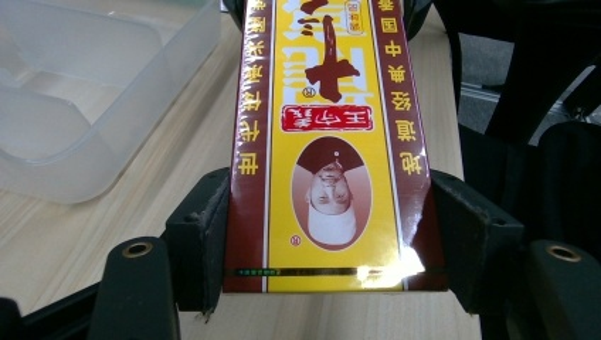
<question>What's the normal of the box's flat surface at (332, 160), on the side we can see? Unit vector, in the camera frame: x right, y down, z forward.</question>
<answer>x=0.00, y=-0.34, z=-0.94</answer>
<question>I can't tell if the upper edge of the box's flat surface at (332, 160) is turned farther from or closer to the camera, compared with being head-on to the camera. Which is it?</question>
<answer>Farther.</answer>
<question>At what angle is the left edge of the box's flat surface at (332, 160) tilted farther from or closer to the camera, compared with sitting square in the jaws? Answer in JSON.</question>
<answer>{"direction": "none", "degrees": 0}</answer>
